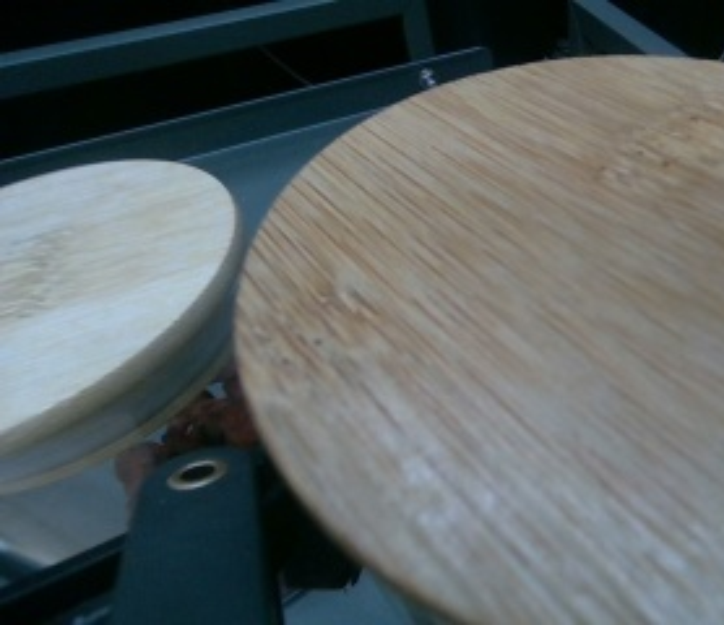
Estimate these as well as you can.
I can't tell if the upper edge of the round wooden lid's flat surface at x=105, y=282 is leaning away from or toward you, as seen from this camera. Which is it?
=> away
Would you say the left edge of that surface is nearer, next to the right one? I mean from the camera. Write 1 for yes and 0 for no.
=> 0
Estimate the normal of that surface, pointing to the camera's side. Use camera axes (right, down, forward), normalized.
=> (-0.30, -0.67, -0.68)
